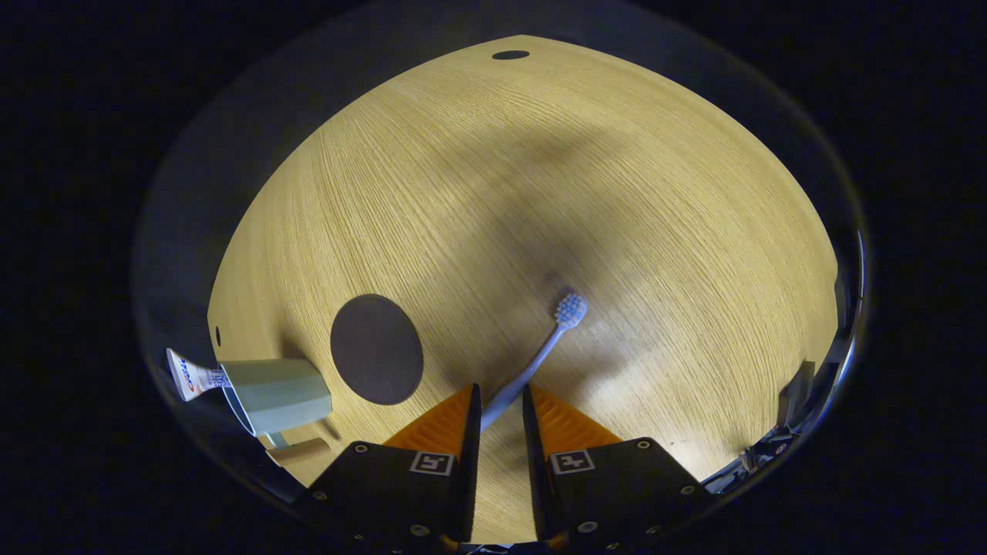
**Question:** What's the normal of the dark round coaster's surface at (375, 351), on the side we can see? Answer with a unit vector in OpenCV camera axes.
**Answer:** [-0.20, -0.11, -0.97]

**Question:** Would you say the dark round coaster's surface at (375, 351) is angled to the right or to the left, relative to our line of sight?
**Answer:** To the left.

